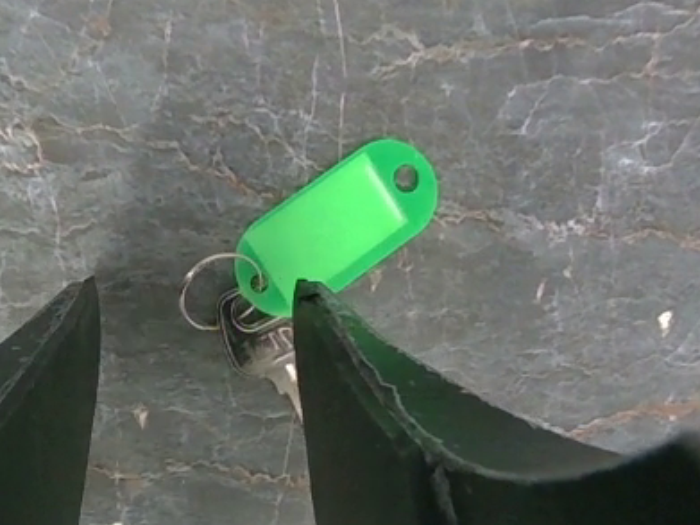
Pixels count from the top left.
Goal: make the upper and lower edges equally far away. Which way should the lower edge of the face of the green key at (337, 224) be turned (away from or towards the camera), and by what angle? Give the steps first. Normal (right, down, forward): x=0.29, y=0.05, z=-0.95
Result: 0 degrees.
